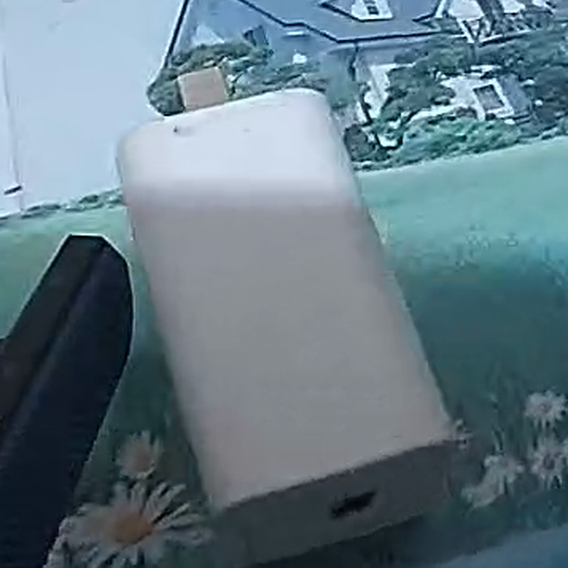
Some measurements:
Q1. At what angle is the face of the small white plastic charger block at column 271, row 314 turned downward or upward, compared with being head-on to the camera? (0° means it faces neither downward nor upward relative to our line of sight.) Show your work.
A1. Normal (right, down, forward): x=-0.03, y=-0.33, z=-0.94
Result: upward by 18 degrees

